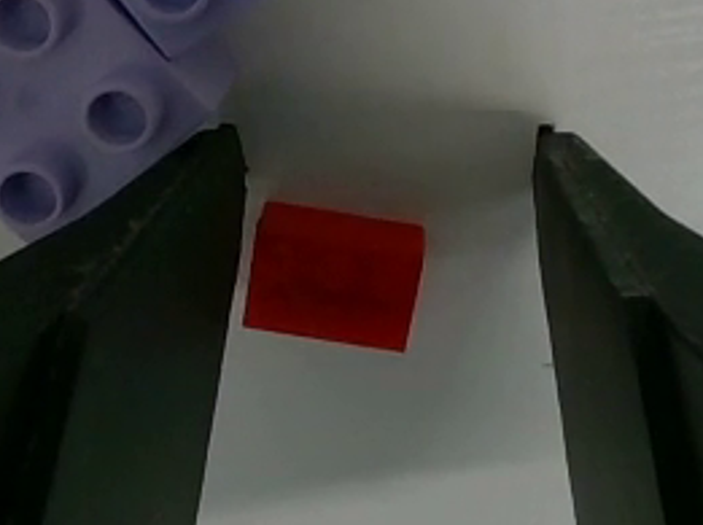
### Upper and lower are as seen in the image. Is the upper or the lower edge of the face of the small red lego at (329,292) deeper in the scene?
Lower

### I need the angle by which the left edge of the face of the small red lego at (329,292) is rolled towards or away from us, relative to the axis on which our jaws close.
3° towards

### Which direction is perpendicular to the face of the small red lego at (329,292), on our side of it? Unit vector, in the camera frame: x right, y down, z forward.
x=-0.03, y=0.36, z=-0.93

